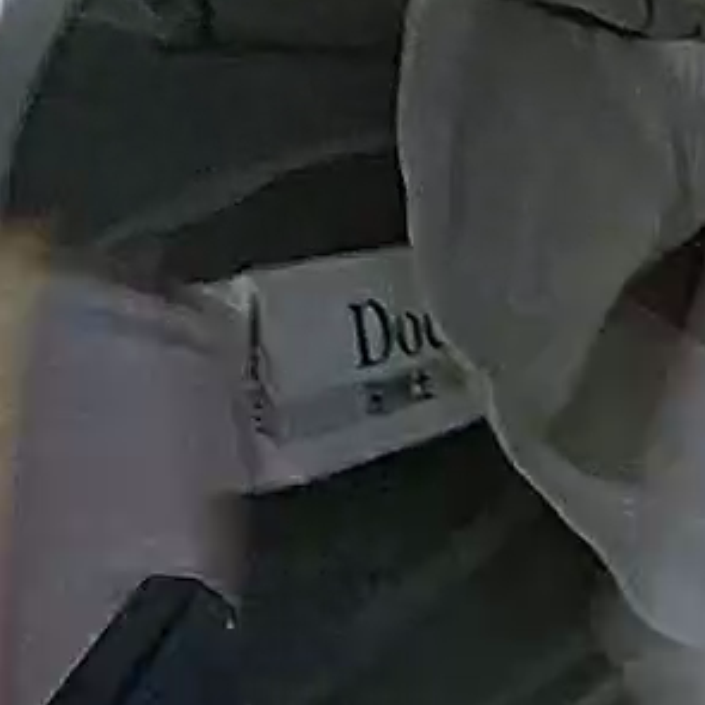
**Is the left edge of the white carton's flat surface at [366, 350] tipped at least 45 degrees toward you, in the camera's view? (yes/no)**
No.

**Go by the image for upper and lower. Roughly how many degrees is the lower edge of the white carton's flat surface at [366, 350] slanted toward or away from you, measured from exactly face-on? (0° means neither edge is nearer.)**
Toward by 12 degrees.

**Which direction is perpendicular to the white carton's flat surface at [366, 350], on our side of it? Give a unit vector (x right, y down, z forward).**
[0.56, -0.17, -0.81]

